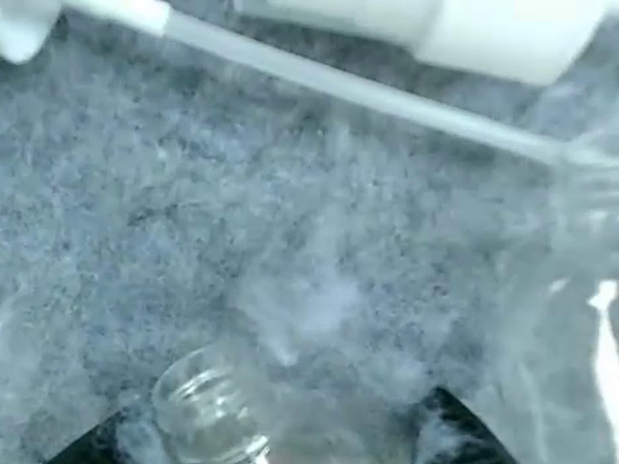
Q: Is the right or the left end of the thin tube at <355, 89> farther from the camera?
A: Right.
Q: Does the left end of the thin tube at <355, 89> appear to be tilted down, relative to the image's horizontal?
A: No.
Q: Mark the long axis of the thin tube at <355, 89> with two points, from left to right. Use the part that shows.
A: <166, 25> and <559, 157>
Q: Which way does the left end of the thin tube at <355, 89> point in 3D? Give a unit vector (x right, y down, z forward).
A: (-0.93, -0.31, -0.20)
